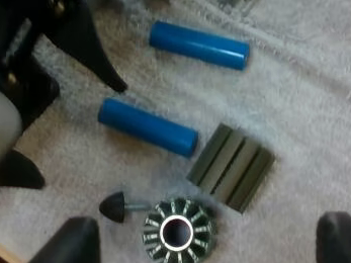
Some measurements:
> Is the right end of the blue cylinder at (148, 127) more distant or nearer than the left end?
nearer
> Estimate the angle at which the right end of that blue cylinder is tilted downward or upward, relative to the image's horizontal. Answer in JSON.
{"direction": "down", "degrees": 21}
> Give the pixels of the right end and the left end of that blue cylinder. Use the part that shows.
(196, 146) and (100, 109)
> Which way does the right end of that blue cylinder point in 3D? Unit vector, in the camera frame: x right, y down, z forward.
(0.92, 0.35, -0.20)
